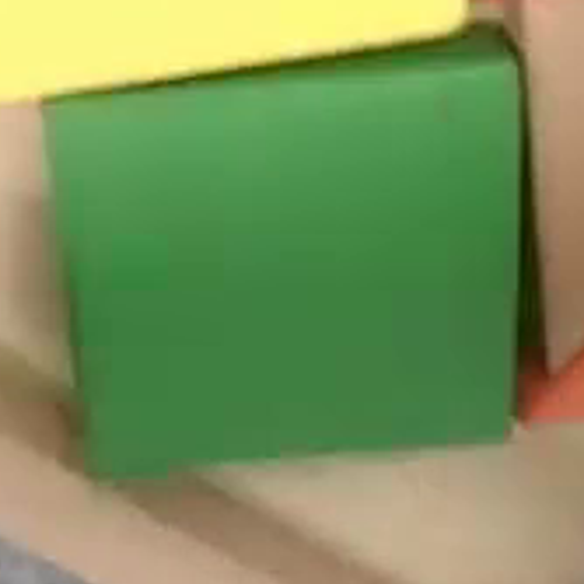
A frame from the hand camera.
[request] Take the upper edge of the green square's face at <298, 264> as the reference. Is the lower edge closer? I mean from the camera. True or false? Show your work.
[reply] Normal (right, down, forward): x=0.14, y=0.54, z=-0.83
Result: false
